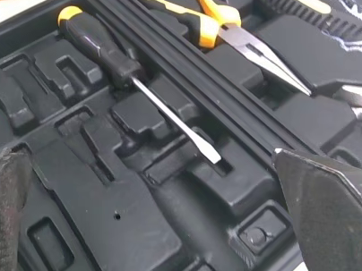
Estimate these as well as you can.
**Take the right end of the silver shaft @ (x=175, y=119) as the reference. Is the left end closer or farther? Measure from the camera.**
farther

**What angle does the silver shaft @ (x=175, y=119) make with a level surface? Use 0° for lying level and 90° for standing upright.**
1 degree

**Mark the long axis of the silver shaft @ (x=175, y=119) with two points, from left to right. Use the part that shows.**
(x=132, y=78) and (x=219, y=161)

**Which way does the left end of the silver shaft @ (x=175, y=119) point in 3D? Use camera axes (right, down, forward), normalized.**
[-0.67, -0.65, 0.35]

